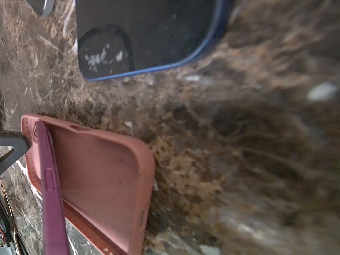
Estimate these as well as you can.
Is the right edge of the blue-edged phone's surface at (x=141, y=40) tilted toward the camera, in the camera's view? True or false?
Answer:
True
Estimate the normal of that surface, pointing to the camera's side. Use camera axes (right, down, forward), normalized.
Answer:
(-0.52, 0.08, -0.85)
